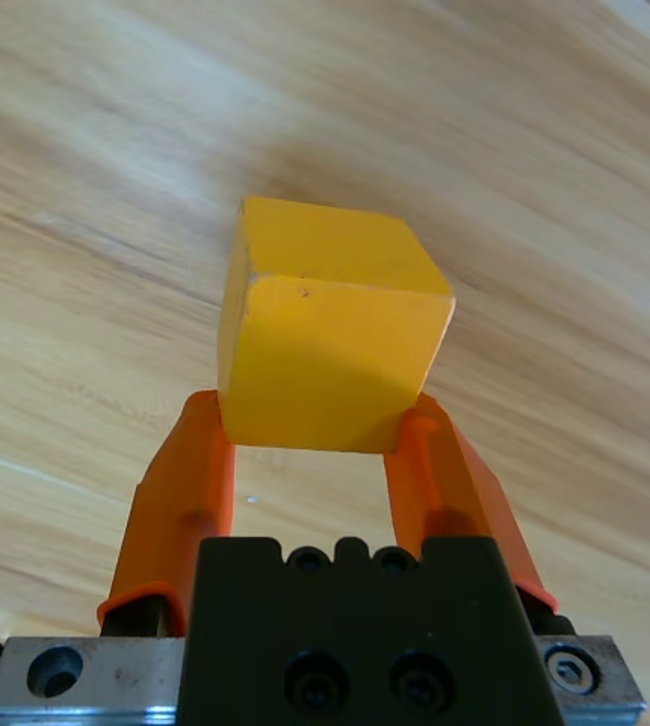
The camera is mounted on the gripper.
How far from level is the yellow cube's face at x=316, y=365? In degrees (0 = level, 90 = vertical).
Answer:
7°
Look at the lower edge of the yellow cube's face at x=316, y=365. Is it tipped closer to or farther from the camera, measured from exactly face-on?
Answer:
farther
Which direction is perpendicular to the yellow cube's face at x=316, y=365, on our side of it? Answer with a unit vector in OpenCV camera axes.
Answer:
[0.10, 0.60, -0.79]
